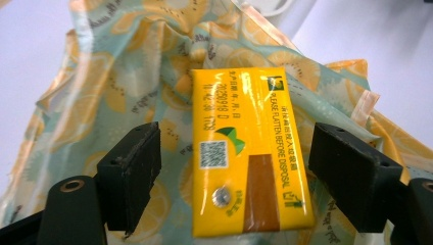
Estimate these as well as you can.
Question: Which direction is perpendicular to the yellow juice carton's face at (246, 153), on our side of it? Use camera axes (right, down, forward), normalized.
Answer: (0.02, -0.36, -0.93)

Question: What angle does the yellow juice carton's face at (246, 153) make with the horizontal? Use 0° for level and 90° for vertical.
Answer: 2°

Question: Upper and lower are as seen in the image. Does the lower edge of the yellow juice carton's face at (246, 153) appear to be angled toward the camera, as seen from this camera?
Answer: Yes

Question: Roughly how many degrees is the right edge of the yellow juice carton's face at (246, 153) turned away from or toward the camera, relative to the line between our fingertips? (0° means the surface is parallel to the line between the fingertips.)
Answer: Away by 1°

